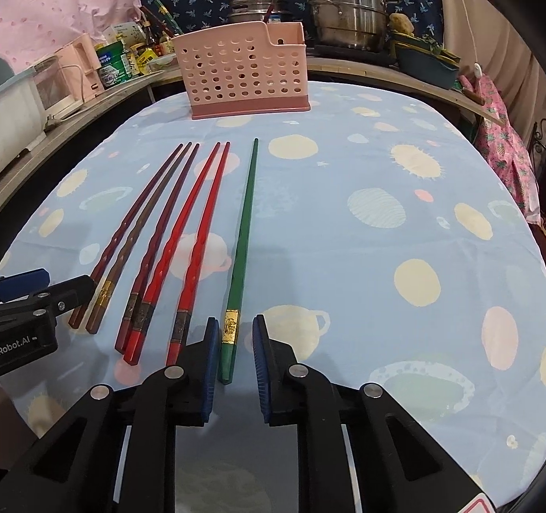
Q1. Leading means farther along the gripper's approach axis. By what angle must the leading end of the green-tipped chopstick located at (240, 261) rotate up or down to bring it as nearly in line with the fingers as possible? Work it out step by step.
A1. Ends: upper (256, 138); lower (223, 384)
Axis, lower to upper (right, down, forward): [0.03, -0.79, 0.61]
Fingers: [-0.14, -0.22, 0.96]
Result: turn it down by 40 degrees

